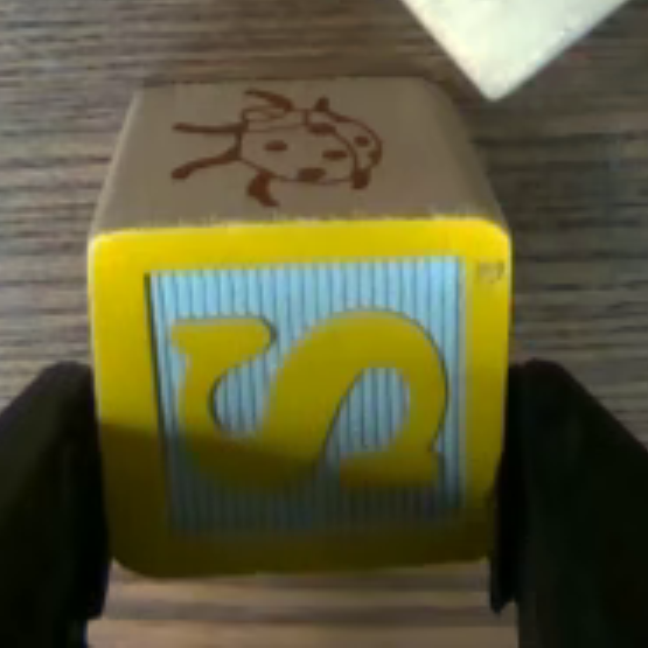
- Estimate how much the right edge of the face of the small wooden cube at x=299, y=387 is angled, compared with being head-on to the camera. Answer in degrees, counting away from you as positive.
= 2
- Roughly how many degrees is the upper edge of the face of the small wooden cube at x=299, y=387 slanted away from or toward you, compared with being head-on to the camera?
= 31 deg toward me.
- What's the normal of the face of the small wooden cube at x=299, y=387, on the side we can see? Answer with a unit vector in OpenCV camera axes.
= x=0.05, y=0.47, z=-0.88
